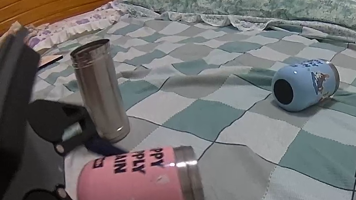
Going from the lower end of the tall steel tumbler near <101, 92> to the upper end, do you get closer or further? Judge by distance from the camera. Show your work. Ends: upper <88, 43>; lower <118, 140>
Axis, lower to upper (right, down, forward): x=-0.21, y=-0.87, z=-0.44
Result: closer
